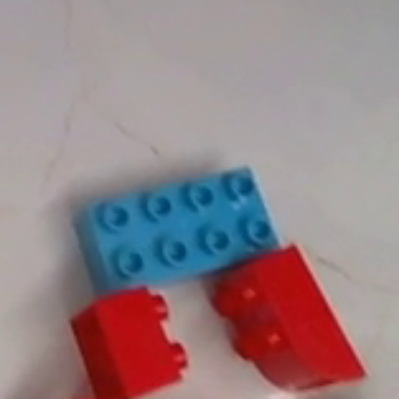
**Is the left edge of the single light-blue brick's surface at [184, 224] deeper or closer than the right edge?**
Closer

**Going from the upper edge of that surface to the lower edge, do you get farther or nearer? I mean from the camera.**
Nearer

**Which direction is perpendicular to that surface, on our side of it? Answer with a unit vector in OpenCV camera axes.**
x=0.35, y=-0.31, z=-0.88

